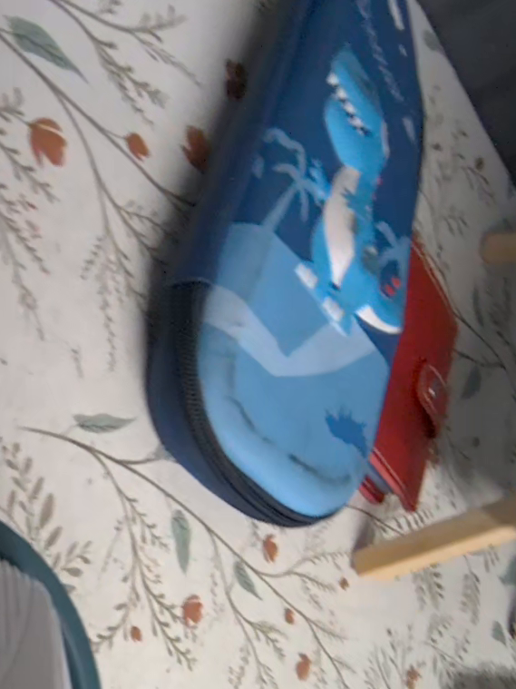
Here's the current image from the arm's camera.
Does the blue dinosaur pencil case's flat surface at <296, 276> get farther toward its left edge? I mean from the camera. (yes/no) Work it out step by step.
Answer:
Normal (right, down, forward): (0.73, -0.18, -0.65)
Result: No.
